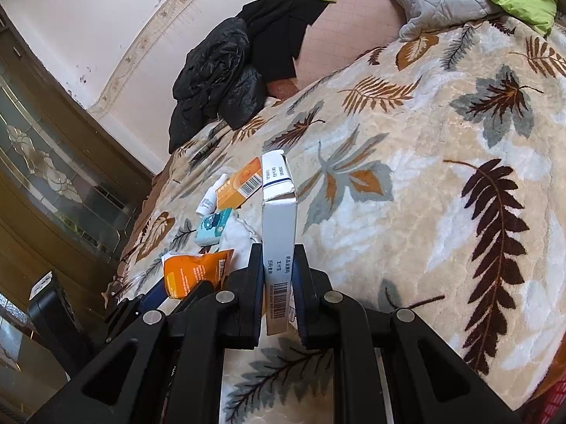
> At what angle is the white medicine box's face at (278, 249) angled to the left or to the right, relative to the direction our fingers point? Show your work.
Normal (right, down, forward): [0.09, 0.47, -0.88]
Fingers: [-0.04, -0.35, 0.94]
Result: 3 degrees right
